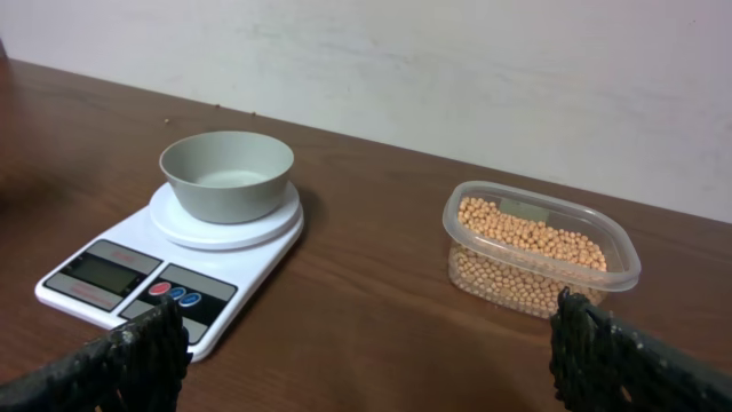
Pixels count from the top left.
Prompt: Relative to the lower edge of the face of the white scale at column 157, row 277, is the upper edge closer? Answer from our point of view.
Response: No.

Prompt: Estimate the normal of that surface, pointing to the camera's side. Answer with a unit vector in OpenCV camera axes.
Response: (0.07, -0.79, -0.62)

